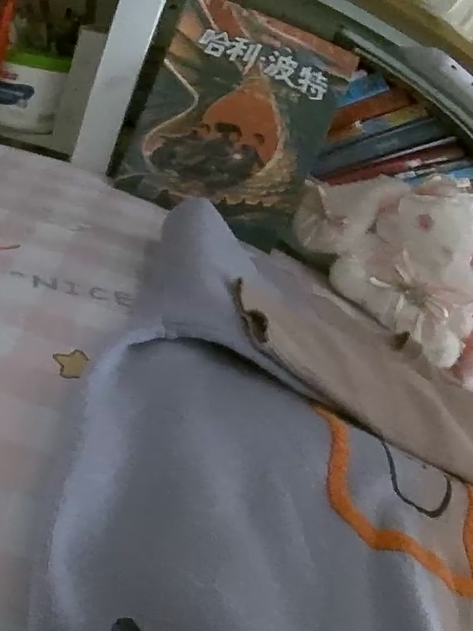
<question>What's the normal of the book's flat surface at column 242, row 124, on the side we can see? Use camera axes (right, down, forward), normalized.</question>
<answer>(-0.06, 0.19, -0.98)</answer>
